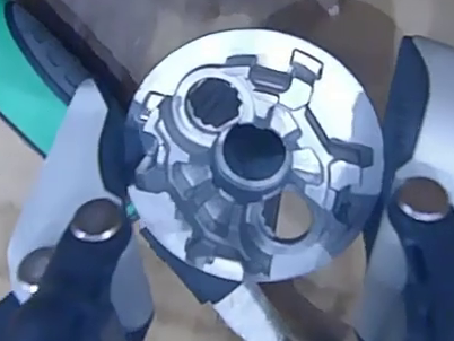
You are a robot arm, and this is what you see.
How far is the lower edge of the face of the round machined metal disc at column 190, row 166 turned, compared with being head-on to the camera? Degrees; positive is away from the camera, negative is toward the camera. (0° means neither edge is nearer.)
10
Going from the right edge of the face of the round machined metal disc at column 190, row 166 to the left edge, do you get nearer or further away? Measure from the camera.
Further away.
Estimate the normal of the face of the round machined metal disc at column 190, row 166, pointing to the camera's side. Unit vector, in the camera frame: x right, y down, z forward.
(-0.18, 0.18, -0.97)
